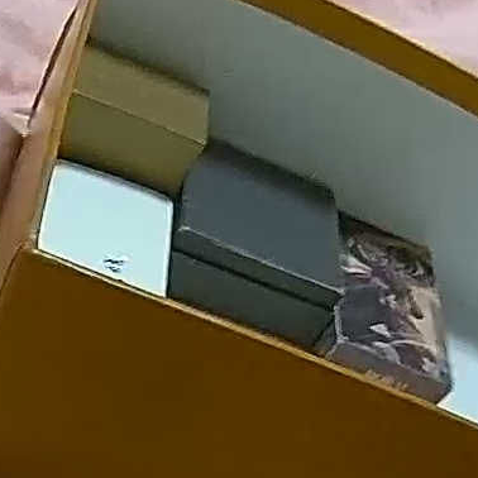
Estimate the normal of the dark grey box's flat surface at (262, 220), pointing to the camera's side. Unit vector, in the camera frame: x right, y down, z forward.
x=0.45, y=-0.68, z=-0.57

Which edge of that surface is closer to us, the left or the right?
Left.

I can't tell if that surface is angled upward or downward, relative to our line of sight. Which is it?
Up.

